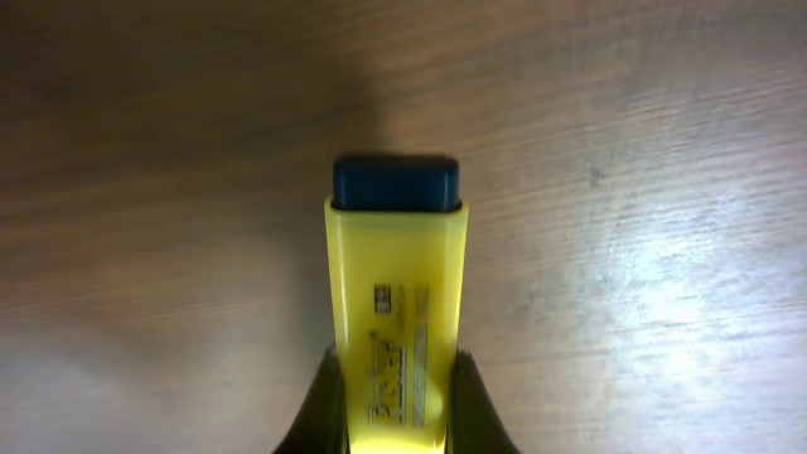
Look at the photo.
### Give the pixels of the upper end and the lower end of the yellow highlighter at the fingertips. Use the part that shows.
(x=389, y=154) and (x=405, y=453)

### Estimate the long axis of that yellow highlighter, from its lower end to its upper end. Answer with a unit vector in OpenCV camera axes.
[-0.04, -0.96, -0.27]

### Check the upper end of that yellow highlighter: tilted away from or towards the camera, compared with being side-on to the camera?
Towards.

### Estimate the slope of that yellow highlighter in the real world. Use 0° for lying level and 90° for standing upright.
7°.

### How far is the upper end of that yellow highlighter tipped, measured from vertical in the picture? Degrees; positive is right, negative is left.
-3

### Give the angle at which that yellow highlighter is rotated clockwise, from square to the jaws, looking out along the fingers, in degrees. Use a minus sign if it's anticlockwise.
-3

